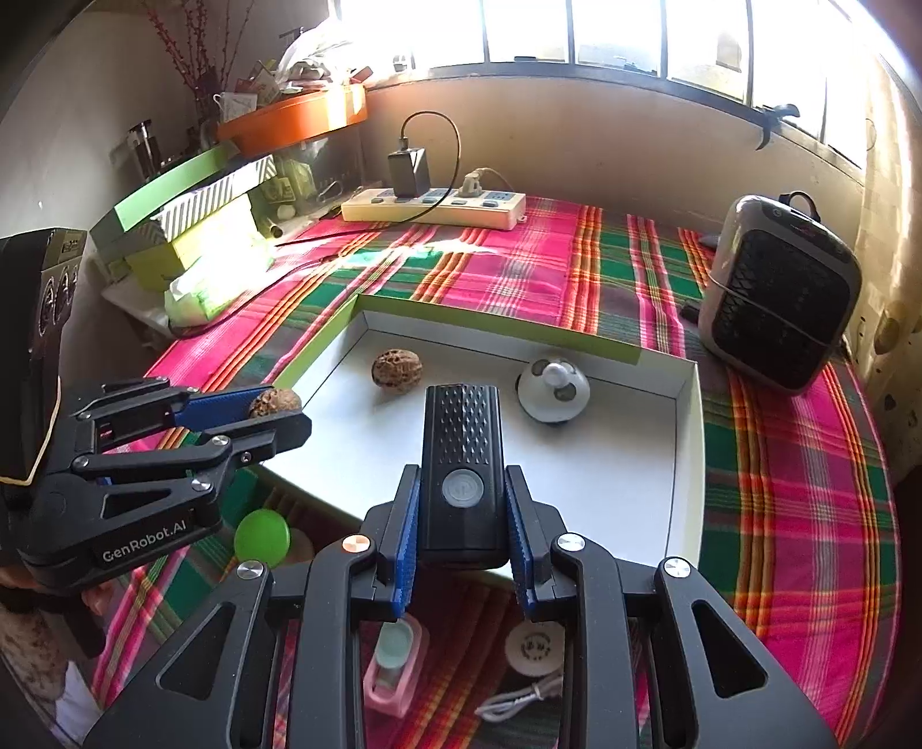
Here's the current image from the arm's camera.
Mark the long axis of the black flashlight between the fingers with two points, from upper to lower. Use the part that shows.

[462, 384] and [463, 569]

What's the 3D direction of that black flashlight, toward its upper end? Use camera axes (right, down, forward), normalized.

(0.00, -0.76, 0.65)

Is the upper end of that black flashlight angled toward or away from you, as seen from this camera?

away

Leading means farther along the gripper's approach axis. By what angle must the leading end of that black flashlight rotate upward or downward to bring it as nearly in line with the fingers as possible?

turn it down by 37 deg

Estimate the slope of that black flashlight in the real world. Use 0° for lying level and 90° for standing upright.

3 deg

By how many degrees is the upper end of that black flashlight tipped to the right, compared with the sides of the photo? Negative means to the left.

0

